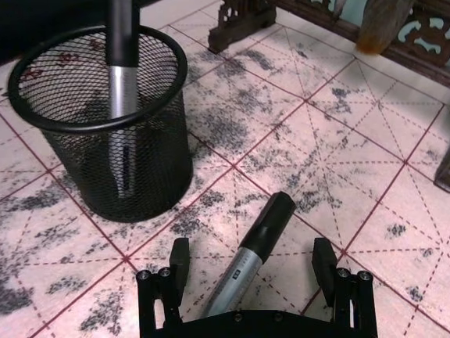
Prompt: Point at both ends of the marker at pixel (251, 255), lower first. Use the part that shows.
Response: (209, 323) and (288, 195)

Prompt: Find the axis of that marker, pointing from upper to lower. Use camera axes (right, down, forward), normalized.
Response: x=-0.56, y=0.72, z=-0.41

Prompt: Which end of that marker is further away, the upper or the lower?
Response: upper

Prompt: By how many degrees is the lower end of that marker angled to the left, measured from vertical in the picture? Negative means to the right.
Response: 32

